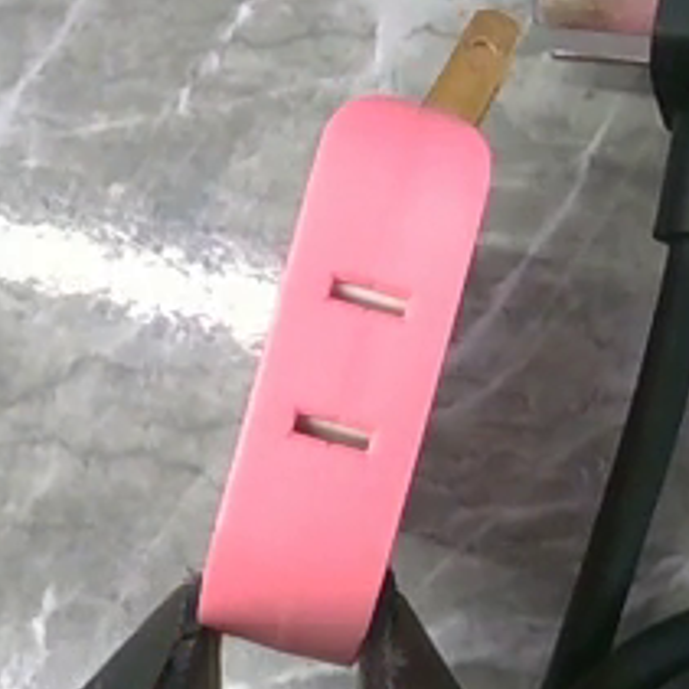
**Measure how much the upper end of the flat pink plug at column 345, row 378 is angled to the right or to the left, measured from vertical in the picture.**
to the right by 16 degrees

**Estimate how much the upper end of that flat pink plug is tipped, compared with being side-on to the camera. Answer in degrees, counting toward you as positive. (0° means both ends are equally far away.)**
0

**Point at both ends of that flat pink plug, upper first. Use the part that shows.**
column 425, row 104 and column 266, row 647

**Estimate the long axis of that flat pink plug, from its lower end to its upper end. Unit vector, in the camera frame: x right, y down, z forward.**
[0.28, -0.96, 0.02]

